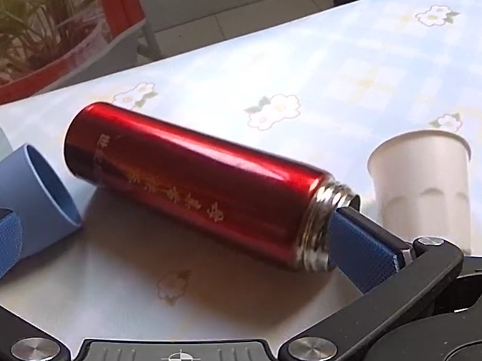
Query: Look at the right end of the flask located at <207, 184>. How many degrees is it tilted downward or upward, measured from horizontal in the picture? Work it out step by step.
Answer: Ends: right <346, 239>; left <70, 124>
Result: 23° down
